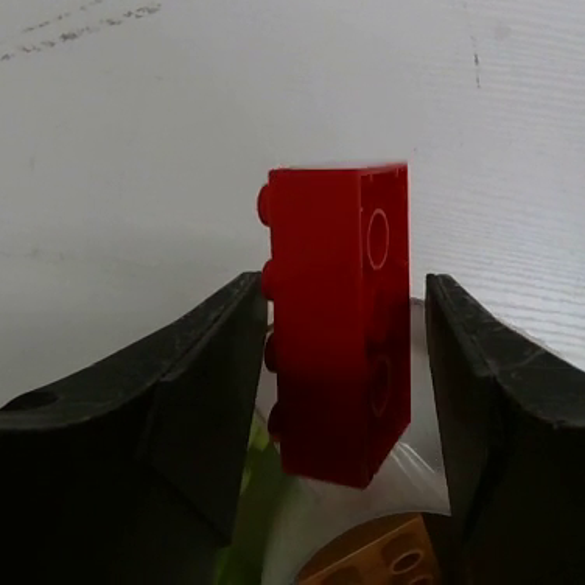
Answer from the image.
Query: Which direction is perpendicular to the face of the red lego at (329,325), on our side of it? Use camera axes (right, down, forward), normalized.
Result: [-0.43, 0.23, -0.88]
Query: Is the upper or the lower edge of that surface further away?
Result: the lower edge
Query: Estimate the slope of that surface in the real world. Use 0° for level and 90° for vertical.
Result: 31 degrees
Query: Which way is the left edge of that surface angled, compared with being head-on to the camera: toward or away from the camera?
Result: away from the camera
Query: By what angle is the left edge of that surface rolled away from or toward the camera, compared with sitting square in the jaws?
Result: away from the camera by 18 degrees
